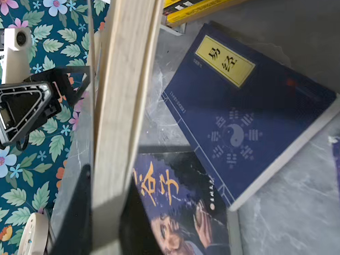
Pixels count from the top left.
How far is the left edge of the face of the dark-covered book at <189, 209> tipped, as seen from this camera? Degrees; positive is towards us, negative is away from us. -45
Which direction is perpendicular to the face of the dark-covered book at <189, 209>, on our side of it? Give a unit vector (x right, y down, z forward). [-0.74, -0.18, -0.64]
